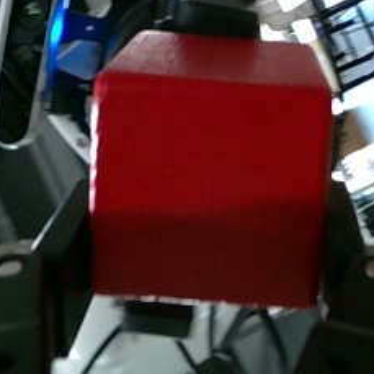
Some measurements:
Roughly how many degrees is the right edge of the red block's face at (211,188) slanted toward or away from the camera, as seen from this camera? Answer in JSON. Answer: {"direction": "toward", "degrees": 6}
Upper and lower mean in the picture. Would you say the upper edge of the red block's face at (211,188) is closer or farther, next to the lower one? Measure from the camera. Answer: closer
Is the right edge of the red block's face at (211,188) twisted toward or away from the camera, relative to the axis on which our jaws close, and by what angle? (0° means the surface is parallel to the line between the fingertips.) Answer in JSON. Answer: {"direction": "toward", "degrees": 2}
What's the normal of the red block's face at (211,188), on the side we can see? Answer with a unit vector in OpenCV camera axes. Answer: [-0.13, 0.37, -0.92]
